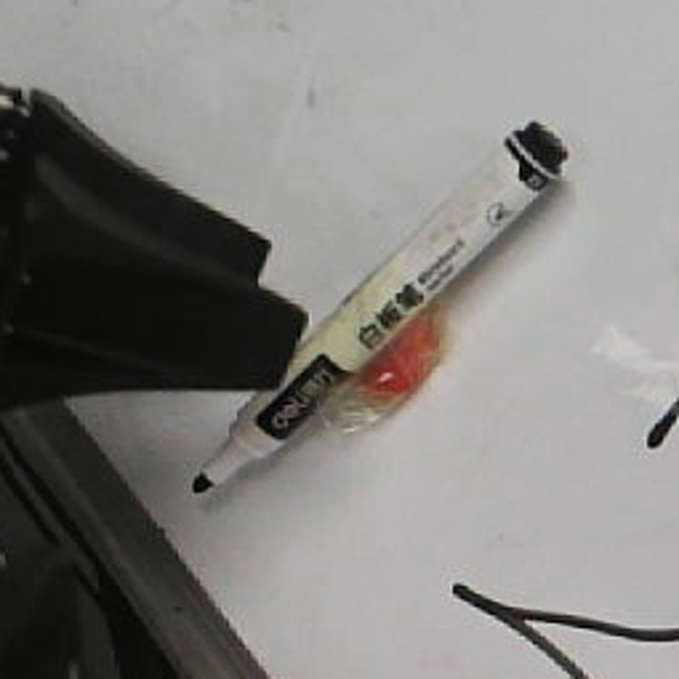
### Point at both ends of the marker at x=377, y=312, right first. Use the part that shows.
x=554, y=136 and x=196, y=492

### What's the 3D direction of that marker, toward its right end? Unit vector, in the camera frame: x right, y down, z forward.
[0.67, -0.67, -0.32]

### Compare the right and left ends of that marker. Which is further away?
The left end

